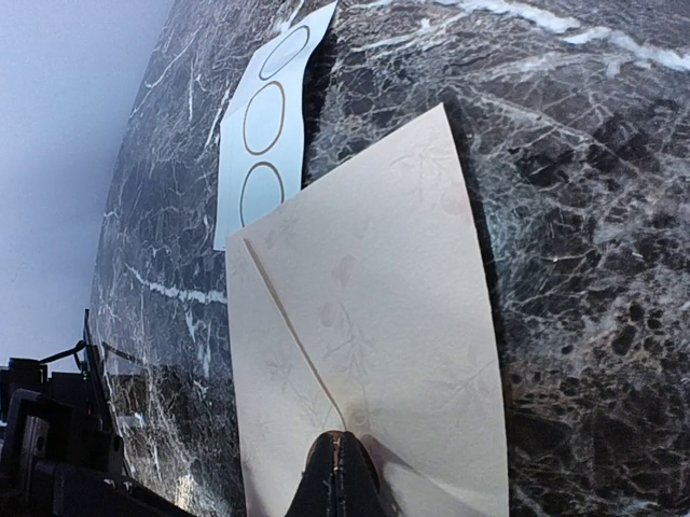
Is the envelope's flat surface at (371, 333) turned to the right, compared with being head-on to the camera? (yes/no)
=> no
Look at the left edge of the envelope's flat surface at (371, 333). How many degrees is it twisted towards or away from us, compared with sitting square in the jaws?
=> 45° away
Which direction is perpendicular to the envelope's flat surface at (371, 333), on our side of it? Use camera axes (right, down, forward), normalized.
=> [-0.70, -0.13, -0.71]
